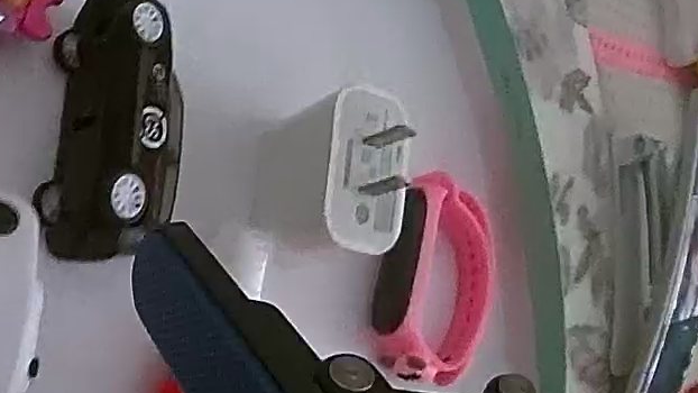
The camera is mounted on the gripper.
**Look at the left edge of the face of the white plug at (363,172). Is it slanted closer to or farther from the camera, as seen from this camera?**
Closer.

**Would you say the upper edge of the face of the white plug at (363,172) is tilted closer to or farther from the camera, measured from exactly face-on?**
Farther.

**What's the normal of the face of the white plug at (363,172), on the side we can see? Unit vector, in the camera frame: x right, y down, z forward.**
[0.57, -0.14, -0.81]

